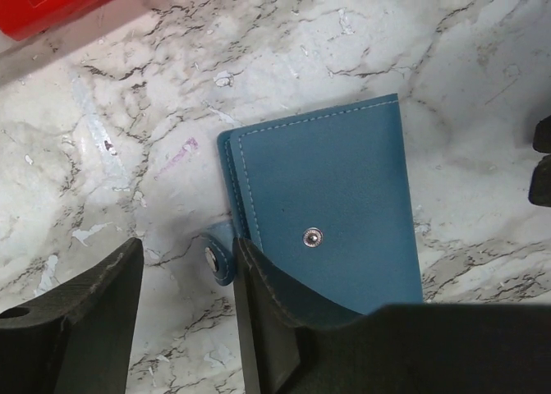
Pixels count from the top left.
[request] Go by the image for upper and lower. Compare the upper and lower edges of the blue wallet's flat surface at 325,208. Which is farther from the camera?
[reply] Lower
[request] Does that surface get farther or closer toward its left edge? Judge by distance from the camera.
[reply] Closer
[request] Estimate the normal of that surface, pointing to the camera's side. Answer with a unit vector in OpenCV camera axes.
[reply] [0.27, 0.11, -0.96]
